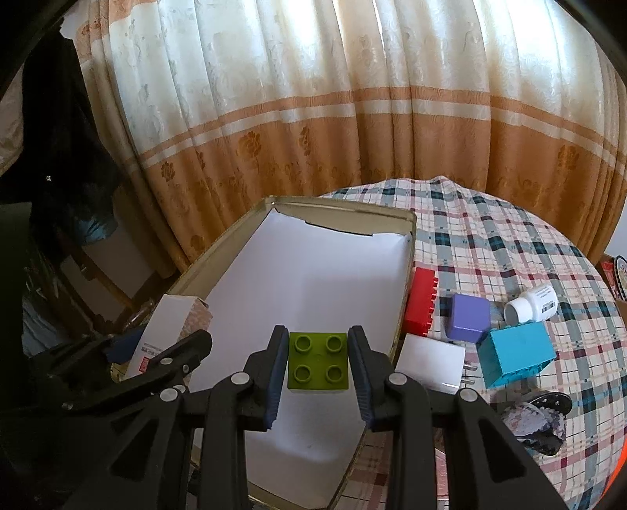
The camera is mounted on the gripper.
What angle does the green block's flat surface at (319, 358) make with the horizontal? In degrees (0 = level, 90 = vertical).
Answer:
15 degrees
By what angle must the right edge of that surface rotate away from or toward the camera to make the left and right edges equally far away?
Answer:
Turn it away from the camera by 5 degrees
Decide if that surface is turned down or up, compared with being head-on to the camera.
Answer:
Up
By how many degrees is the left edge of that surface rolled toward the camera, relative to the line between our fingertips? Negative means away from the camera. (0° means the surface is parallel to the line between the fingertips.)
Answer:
-6
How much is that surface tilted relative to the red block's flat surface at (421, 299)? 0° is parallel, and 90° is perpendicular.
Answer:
14 degrees
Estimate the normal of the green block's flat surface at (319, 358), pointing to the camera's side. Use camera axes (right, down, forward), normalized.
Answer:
[-0.11, -0.57, -0.82]
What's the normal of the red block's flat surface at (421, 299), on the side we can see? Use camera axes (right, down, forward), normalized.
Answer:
[-0.13, -0.75, -0.65]
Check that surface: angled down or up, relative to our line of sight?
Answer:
Up
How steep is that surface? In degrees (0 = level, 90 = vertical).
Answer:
1 degree
